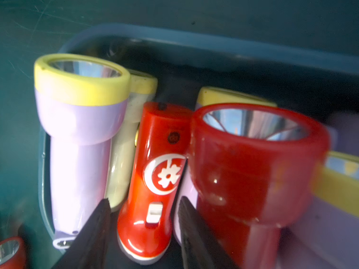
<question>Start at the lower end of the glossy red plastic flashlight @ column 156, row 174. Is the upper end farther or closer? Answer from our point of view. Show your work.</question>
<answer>Ends: upper column 171, row 104; lower column 137, row 262
Axis, lower to upper (right, down, forward): x=0.24, y=-0.93, z=-0.29
Result: Closer</answer>
